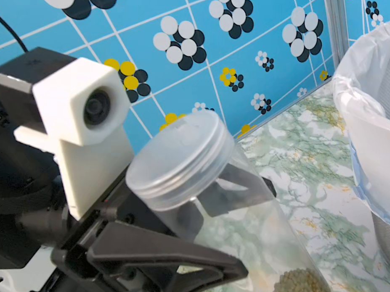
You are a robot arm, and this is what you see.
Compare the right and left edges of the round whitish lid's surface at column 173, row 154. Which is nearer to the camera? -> the right edge
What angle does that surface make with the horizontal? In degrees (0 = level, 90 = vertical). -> 11°
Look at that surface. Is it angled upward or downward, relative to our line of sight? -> upward
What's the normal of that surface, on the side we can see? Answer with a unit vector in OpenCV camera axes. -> x=-0.54, y=-0.73, z=-0.41
